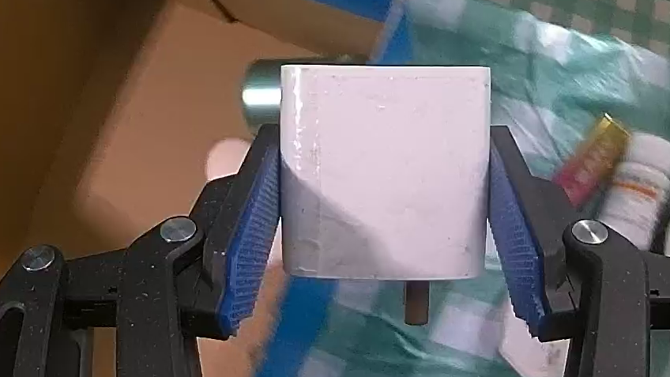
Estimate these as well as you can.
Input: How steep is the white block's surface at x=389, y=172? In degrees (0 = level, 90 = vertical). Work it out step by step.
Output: Normal (right, down, forward): [-0.09, 0.21, -0.97]
Up: [-0.21, -0.10, -0.97]
Result: 19°
